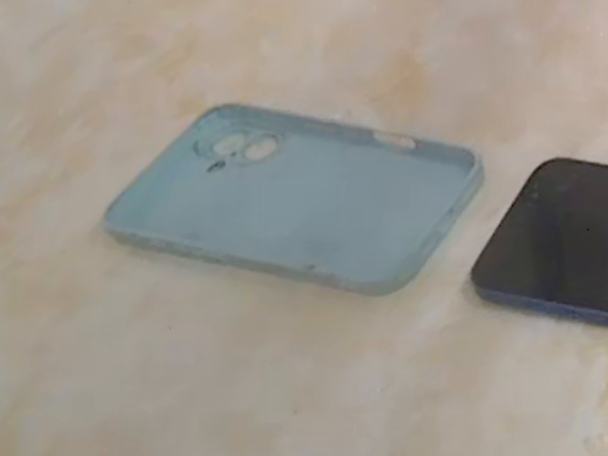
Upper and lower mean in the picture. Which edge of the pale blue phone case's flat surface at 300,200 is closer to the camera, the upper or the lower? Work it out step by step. Normal (right, down, forward): x=-0.36, y=-0.66, z=-0.66
Result: The lower edge
